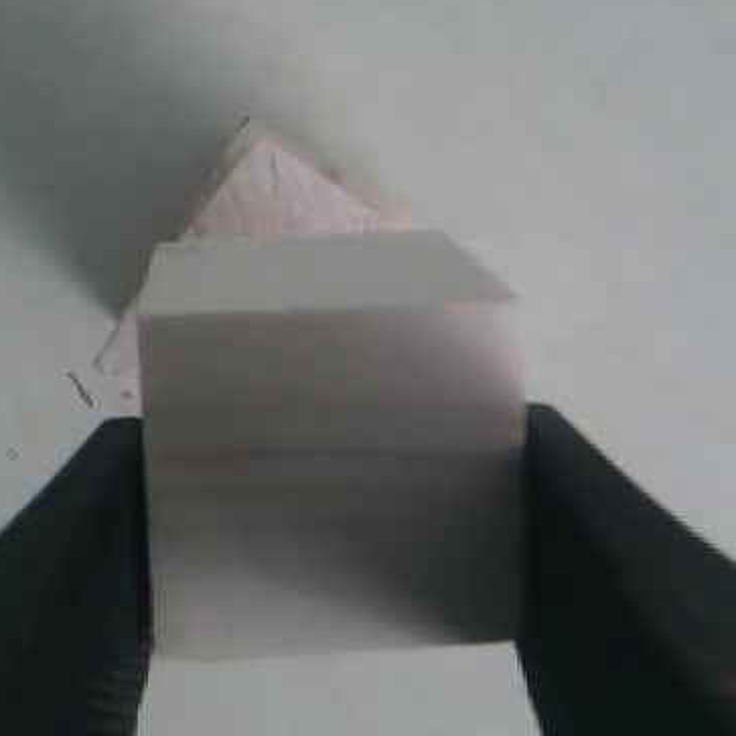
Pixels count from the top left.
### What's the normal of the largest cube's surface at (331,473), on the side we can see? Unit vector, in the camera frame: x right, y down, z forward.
x=0.12, y=0.23, z=-0.96

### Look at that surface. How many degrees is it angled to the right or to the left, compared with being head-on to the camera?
right by 5 degrees

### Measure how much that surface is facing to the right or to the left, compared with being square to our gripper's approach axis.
right by 3 degrees

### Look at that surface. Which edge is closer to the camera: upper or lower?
upper

